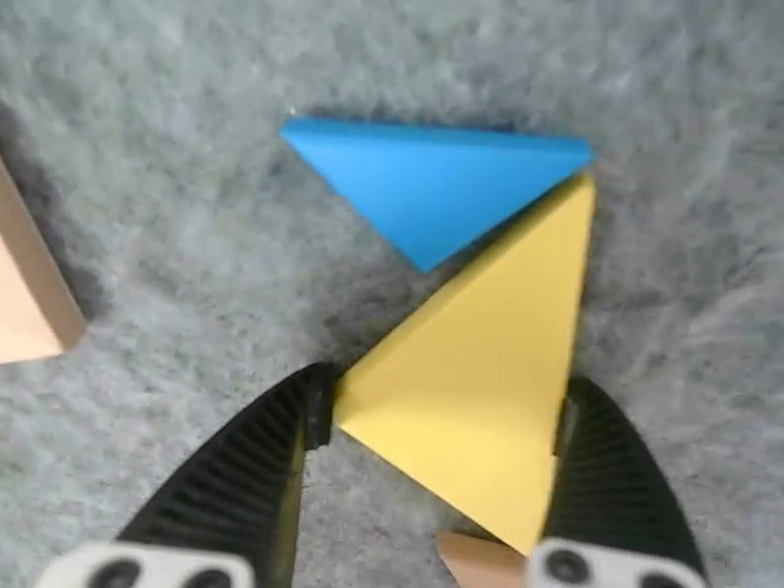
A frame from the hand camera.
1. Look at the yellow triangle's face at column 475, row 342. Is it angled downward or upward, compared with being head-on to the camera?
down
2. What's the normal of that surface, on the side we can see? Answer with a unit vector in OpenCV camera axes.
(-0.09, 0.53, -0.84)
